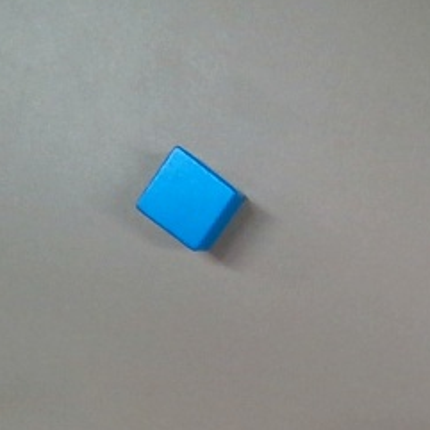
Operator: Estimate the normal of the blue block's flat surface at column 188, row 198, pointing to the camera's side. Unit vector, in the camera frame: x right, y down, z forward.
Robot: (-0.14, -0.03, -0.99)
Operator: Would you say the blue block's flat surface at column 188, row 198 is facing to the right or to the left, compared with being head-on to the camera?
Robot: To the left
